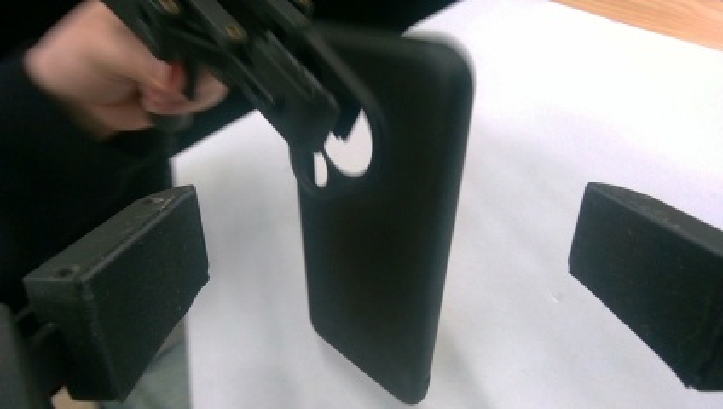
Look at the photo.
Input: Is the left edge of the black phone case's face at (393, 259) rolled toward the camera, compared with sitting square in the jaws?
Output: No.
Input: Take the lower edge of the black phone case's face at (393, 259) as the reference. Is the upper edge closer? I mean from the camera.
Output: Yes.
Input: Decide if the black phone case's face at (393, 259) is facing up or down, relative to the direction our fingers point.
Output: Down.
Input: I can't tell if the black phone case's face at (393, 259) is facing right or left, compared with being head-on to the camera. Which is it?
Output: Left.
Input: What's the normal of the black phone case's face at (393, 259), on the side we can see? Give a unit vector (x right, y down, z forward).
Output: x=-0.66, y=0.40, z=-0.64
